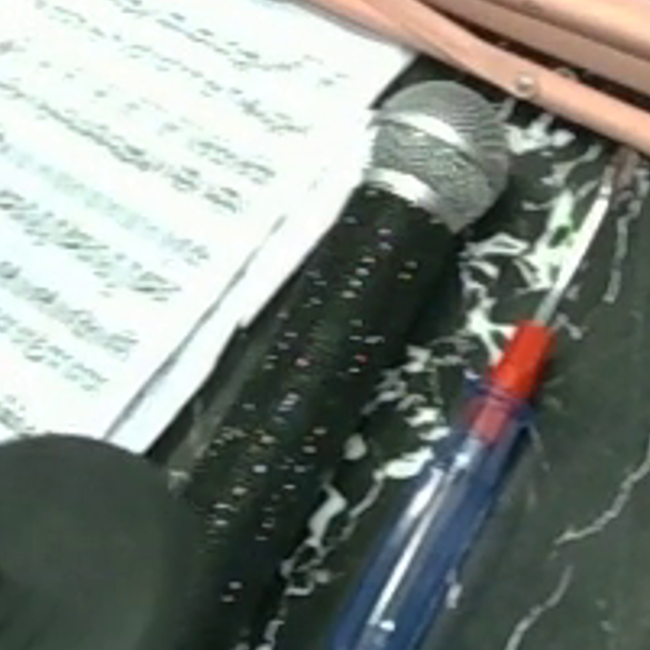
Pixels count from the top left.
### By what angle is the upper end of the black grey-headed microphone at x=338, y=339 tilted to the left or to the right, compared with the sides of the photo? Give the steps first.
Ends: upper x=478, y=95; lower x=191, y=595
Result: right by 30 degrees

